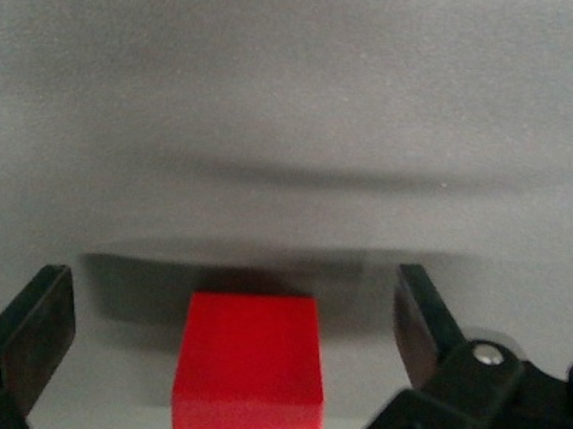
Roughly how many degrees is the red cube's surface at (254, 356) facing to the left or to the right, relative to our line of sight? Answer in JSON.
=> {"direction": "right", "degrees": 4}
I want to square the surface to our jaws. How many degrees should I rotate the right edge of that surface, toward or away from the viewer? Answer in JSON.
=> {"turn": "toward", "degrees": 4}
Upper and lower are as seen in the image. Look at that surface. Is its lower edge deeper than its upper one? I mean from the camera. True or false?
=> False
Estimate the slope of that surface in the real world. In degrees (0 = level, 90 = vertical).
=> 87 degrees
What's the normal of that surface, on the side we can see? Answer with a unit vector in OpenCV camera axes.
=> (0.08, -0.85, -0.53)
